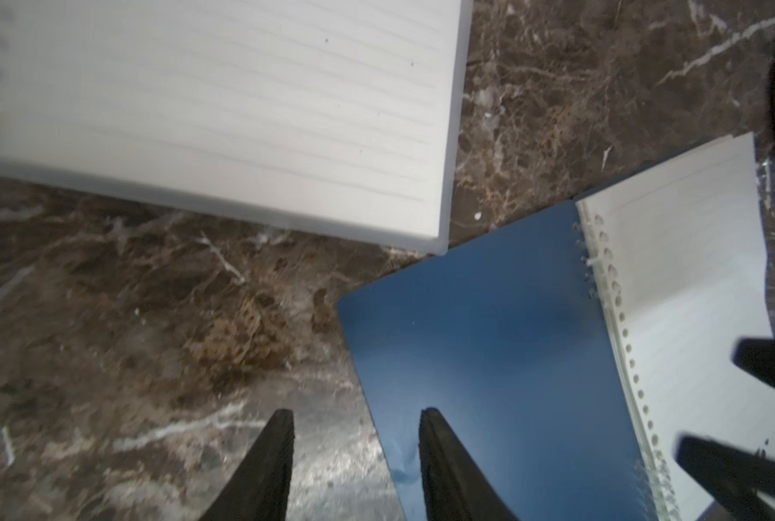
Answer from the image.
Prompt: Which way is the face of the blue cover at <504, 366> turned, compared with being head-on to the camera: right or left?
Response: right

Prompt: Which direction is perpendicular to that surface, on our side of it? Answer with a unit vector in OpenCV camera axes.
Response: [0.37, 0.01, -0.93]

